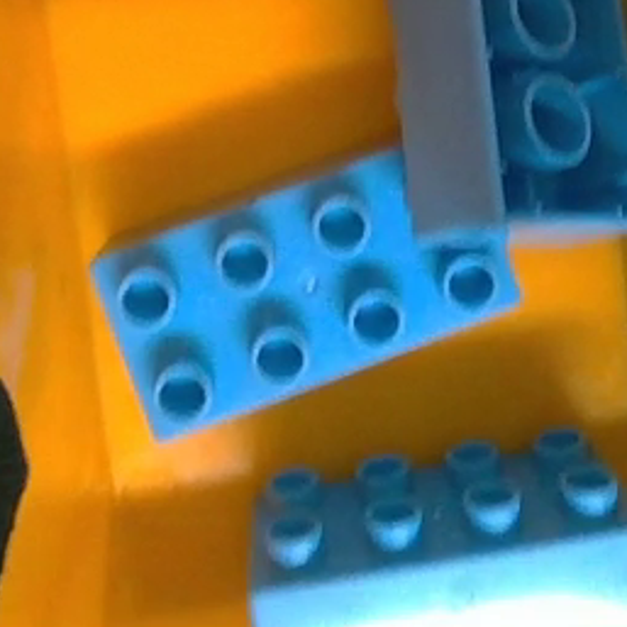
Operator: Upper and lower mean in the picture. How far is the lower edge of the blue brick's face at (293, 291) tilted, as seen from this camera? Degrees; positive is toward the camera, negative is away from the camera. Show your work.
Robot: Normal (right, down, forward): [0.01, 0.25, -0.97]
Result: -13
